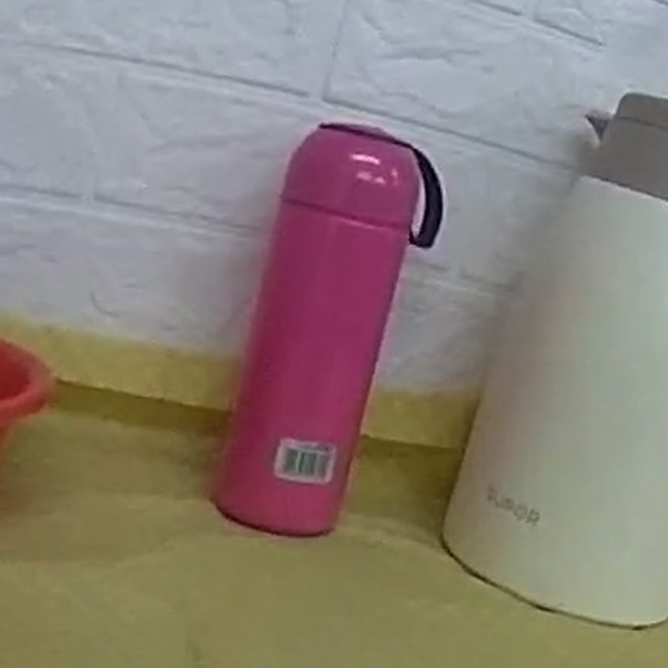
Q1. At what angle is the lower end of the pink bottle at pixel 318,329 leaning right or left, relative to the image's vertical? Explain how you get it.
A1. Ends: lower 271,531; upper 367,129
Result: 13° left

